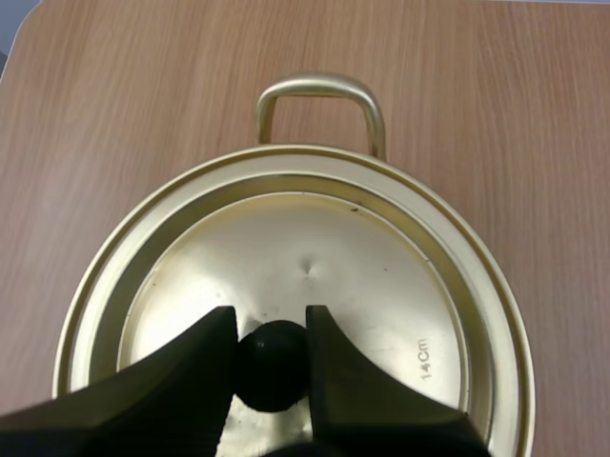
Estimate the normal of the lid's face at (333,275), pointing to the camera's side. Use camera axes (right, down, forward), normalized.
[-0.11, -0.15, -0.98]
